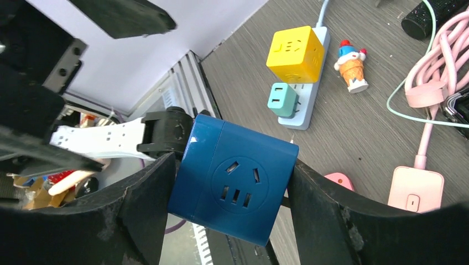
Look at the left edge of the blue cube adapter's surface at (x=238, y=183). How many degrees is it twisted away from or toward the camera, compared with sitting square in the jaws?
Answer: Away by 1 deg.
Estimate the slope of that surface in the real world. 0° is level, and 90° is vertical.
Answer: 39 deg.
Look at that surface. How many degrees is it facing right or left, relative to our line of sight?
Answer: Left by 1 deg.
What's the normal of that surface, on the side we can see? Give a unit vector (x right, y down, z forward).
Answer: (-0.03, -0.02, -1.00)
